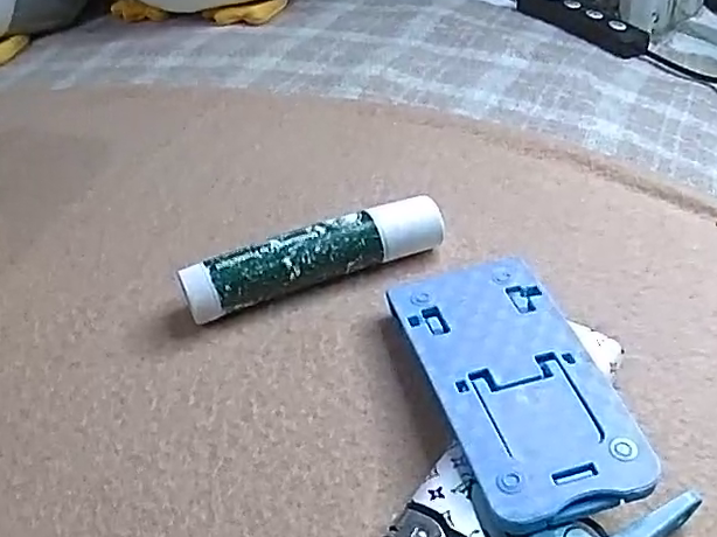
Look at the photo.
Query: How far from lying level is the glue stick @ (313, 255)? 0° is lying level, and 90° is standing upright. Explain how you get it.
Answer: Ends: right (442, 217); left (186, 301)
Axis, left to right (right, down, forward): (0.91, -0.31, 0.27)
Up: (-0.05, -0.75, -0.66)
Result: 0 deg
